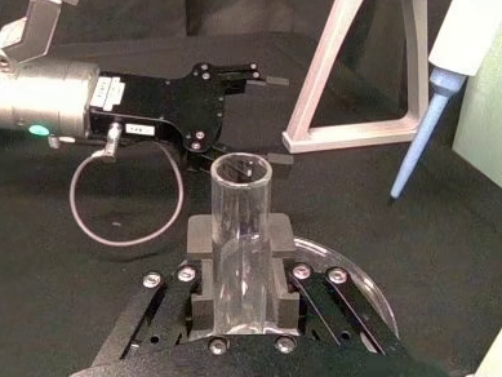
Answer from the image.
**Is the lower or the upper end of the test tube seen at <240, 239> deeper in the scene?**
the lower end

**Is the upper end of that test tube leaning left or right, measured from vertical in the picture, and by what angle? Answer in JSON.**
{"direction": "left", "degrees": 2}

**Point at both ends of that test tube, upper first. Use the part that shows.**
<237, 154> and <244, 334>

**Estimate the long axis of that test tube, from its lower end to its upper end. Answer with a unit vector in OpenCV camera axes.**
(-0.02, -0.93, -0.37)

